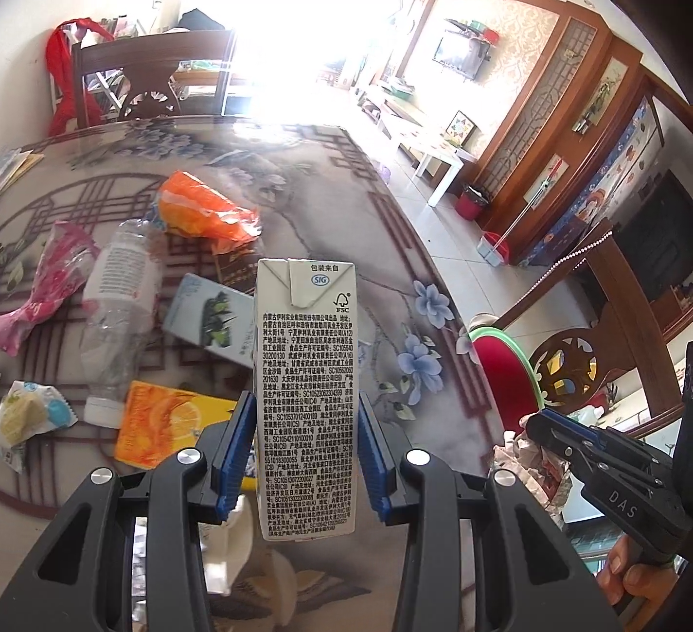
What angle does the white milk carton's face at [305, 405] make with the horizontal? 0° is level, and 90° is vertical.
25°

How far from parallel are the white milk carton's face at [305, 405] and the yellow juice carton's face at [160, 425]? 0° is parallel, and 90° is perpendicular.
24°

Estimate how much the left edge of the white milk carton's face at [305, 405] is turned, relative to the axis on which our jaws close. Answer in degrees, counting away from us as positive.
-9

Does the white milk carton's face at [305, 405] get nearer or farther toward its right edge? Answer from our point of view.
Farther

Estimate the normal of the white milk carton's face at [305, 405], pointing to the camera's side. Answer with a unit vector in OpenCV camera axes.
[0.31, -0.14, -0.94]

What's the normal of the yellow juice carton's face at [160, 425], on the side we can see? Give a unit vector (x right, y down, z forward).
[0.39, -0.51, -0.77]

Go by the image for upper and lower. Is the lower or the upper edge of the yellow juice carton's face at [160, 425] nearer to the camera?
Lower

